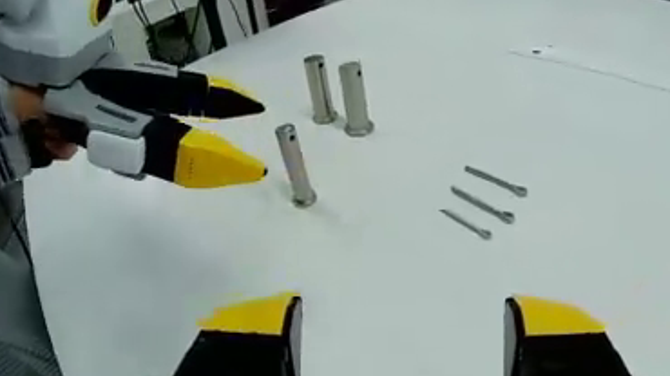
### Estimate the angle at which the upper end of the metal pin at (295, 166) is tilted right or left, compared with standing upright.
0 degrees

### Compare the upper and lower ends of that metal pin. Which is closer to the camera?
Upper

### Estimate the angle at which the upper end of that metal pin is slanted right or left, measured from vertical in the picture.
15 degrees left

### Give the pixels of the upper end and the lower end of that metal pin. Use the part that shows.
(284, 125) and (306, 207)

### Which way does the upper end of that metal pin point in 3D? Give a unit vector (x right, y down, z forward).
[-0.17, -0.76, -0.63]

